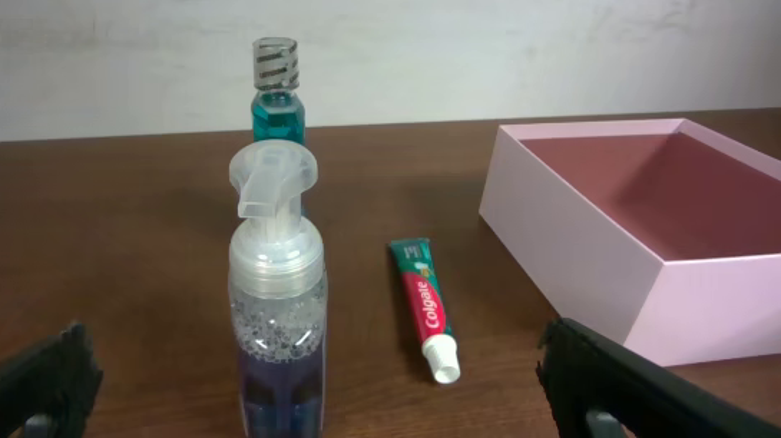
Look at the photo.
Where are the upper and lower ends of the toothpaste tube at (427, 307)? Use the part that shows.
(408, 238) and (449, 383)
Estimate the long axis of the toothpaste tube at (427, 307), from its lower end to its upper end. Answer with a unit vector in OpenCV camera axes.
x=-0.13, y=-0.56, z=0.82
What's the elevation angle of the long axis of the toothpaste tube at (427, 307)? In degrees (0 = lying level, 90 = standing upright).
0 degrees.
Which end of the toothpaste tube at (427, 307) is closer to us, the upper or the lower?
Lower.
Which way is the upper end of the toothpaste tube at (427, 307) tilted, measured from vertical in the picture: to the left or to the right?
Left.
